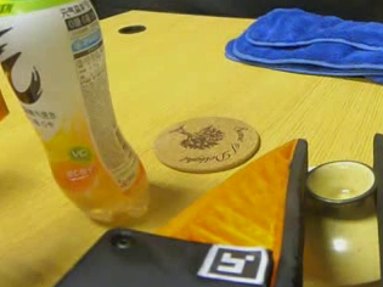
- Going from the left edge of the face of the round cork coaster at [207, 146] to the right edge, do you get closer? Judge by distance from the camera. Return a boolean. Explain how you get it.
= Normal (right, down, forward): x=-0.23, y=-0.80, z=-0.56
Result: true
